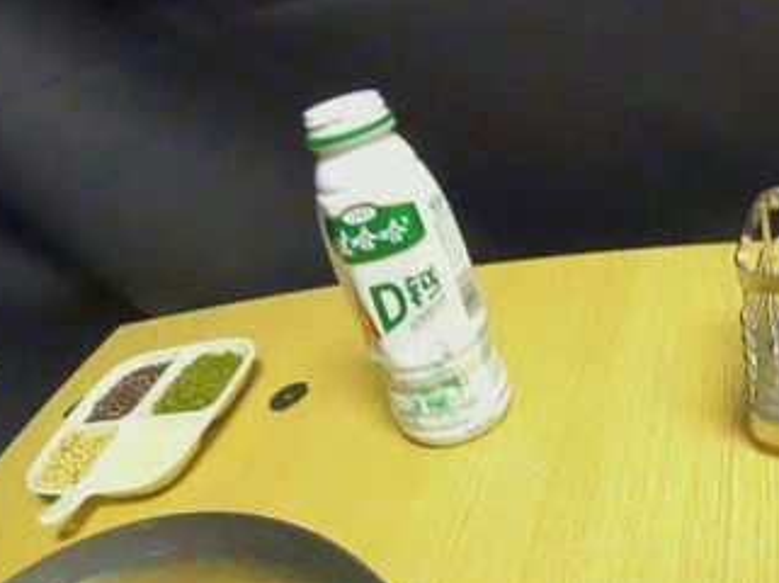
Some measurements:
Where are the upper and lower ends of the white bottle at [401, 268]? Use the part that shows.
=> [341, 95] and [465, 442]
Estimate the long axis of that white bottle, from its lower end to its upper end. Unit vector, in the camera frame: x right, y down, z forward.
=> (-0.30, -0.91, -0.27)
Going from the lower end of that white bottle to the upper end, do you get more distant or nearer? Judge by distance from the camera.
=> Nearer.
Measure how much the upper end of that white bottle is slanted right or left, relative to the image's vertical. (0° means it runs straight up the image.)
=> 20° left.
